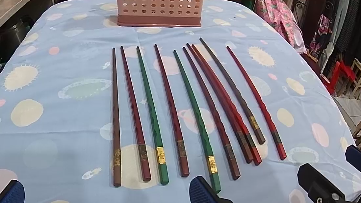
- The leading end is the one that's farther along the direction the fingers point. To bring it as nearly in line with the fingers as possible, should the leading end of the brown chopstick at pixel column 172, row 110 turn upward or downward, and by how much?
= Turn it downward by 35°
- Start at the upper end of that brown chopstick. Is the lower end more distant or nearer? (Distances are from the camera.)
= Nearer
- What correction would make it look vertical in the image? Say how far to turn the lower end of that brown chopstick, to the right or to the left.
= Turn it to the left by 13°
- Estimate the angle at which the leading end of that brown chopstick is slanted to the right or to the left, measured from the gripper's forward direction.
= To the right by 3°
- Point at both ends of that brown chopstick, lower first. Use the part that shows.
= column 185, row 176 and column 154, row 44
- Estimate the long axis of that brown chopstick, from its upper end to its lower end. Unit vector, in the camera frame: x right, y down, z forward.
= (0.20, 0.71, -0.67)
